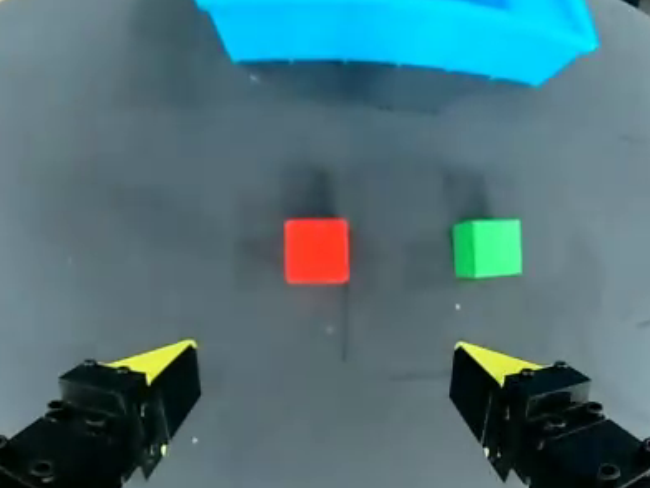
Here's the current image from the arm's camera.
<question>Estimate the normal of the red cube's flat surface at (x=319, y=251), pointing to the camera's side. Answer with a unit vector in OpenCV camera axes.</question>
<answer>[0.01, -0.02, -1.00]</answer>
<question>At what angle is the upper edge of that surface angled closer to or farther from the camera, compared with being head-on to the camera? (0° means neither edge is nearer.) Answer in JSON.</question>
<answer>{"direction": "none", "degrees": 0}</answer>
